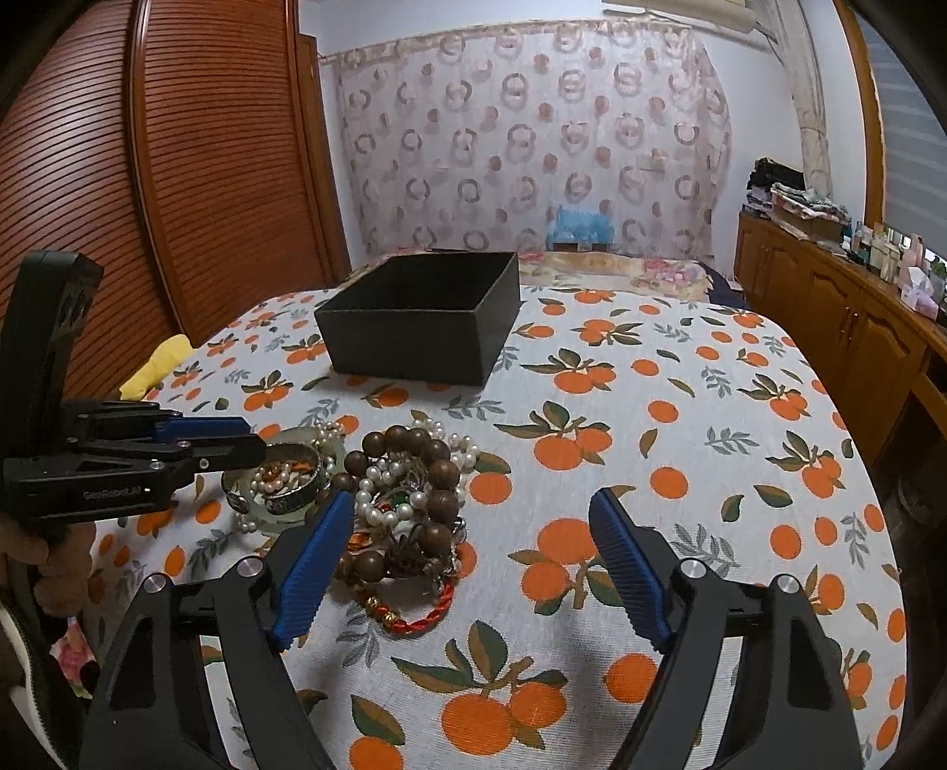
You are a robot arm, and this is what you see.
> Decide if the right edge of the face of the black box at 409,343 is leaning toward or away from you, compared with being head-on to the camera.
Toward me
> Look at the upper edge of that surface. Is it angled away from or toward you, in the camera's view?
Toward me
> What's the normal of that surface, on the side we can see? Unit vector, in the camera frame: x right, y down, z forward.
x=-0.29, y=0.61, z=-0.74
